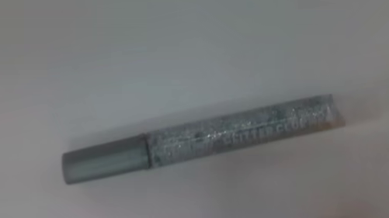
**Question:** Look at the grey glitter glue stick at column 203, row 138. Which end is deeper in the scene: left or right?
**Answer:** right

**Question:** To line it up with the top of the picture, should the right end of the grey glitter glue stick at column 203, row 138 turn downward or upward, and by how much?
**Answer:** turn it down by 13 degrees

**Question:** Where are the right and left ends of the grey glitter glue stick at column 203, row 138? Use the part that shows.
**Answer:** column 340, row 107 and column 62, row 172

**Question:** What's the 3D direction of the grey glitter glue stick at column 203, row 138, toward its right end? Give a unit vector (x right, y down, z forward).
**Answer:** x=0.97, y=-0.21, z=0.13

